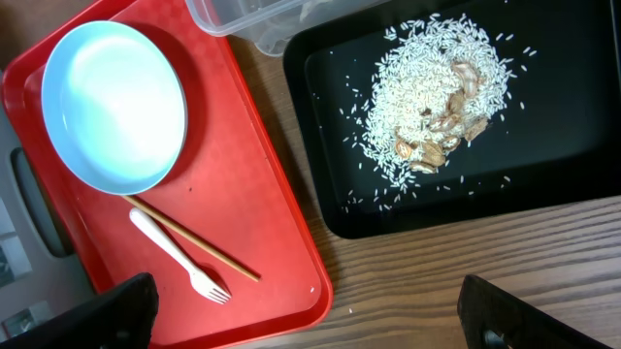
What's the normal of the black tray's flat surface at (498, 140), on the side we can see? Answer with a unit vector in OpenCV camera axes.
(-0.23, 0.19, -0.96)
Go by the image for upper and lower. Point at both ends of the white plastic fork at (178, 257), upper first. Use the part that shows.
(132, 209) and (224, 304)
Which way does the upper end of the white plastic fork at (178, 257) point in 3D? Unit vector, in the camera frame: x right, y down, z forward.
(-0.71, -0.71, 0.02)
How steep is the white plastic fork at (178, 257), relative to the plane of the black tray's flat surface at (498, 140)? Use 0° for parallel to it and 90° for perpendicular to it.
0 degrees
